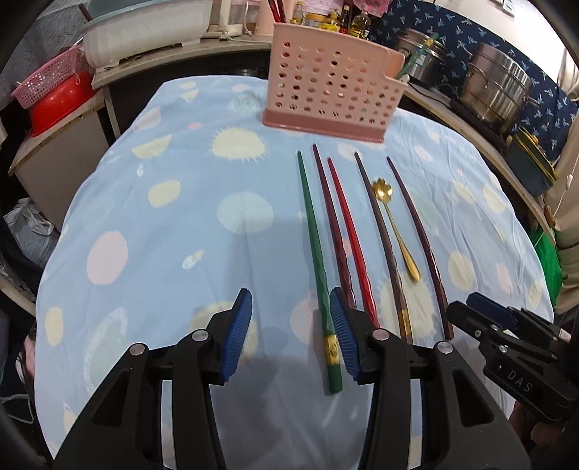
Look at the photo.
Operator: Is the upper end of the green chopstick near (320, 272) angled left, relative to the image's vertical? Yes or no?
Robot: Yes
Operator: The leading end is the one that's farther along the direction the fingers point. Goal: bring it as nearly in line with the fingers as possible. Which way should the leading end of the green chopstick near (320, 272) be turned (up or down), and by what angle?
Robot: Turn it 40 degrees down
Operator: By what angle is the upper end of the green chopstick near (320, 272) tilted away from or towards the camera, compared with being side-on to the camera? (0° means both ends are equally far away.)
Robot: 33 degrees away from the camera
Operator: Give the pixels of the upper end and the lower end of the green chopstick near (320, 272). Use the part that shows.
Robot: (298, 151) and (336, 392)
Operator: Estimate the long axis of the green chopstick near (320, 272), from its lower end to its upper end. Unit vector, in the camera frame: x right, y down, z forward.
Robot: (-0.08, -0.82, 0.56)
